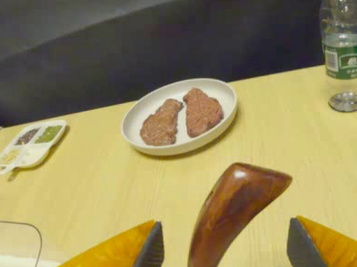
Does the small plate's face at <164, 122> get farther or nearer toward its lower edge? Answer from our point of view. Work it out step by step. Normal (right, down, forward): x=-0.36, y=-0.69, z=-0.62
Result: Nearer.
